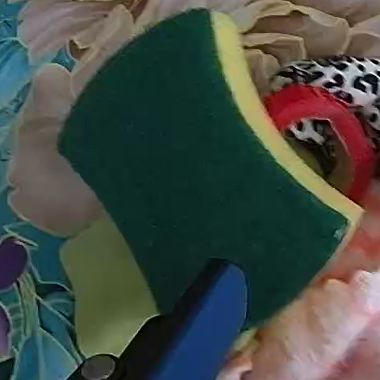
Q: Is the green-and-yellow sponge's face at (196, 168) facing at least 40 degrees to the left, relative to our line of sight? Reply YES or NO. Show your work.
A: Normal (right, down, forward): x=-0.47, y=0.10, z=-0.88
Result: NO
